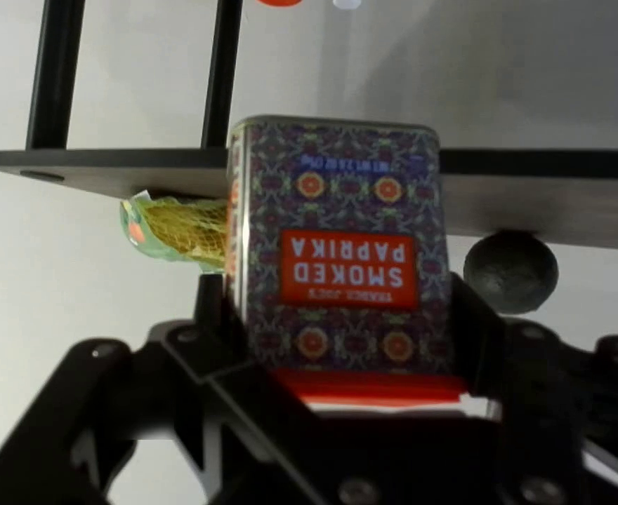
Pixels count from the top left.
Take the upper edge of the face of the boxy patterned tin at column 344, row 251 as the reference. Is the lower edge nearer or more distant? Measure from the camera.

nearer

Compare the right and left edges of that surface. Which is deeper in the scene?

the right edge

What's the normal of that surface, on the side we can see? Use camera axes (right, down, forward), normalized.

x=0.23, y=-0.30, z=-0.93

